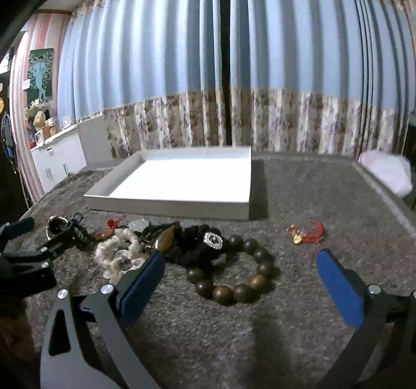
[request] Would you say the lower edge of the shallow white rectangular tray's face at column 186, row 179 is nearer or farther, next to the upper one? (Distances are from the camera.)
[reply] Nearer
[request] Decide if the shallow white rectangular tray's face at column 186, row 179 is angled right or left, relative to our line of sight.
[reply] Left
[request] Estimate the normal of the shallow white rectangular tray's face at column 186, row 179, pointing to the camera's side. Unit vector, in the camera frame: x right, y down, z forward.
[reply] [-0.11, -0.83, -0.54]
